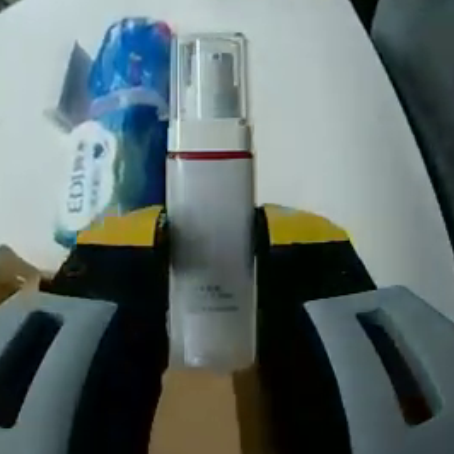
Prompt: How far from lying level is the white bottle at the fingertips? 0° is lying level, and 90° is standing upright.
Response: 22°

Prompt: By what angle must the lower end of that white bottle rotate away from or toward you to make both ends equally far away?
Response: turn it 5° toward me

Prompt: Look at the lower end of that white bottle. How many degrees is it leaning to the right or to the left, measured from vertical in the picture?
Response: 2° right

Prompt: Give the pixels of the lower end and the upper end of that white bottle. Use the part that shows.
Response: <215, 371> and <205, 35>

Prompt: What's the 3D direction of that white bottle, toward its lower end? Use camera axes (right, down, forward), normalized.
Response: x=0.04, y=0.99, z=0.14

